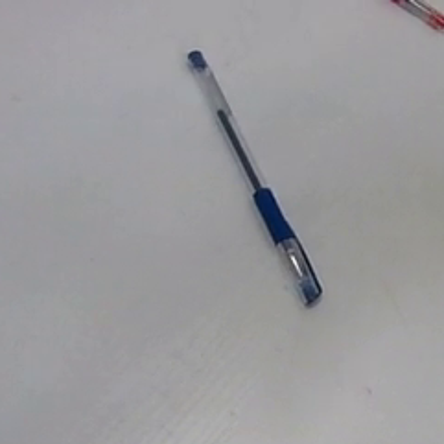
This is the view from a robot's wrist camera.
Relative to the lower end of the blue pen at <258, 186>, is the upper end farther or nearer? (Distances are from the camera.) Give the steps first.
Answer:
Ends: upper <191, 51>; lower <316, 302>
Axis, lower to upper (right, down, forward): [-0.36, -0.81, 0.46]
Result: Farther
